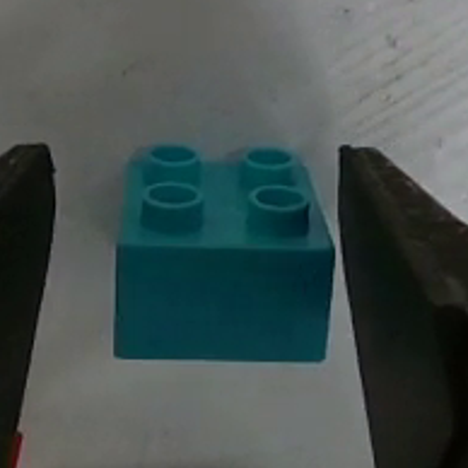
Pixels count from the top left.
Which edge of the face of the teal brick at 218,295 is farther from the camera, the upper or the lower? lower
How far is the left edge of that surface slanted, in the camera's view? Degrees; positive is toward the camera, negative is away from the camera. 3
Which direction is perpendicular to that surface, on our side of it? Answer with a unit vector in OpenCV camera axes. (0.06, 0.46, -0.89)
